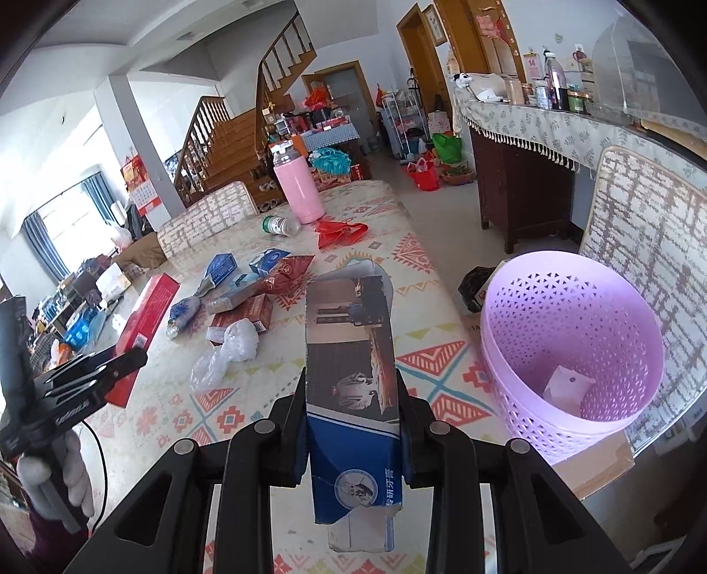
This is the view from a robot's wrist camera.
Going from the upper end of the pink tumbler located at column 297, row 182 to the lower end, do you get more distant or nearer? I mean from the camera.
More distant
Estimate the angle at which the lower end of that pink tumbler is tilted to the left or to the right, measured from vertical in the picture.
22 deg to the right
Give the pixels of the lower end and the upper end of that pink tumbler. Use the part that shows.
column 313, row 221 and column 281, row 143
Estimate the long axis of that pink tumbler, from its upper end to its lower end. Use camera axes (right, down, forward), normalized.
x=0.29, y=0.78, z=0.55
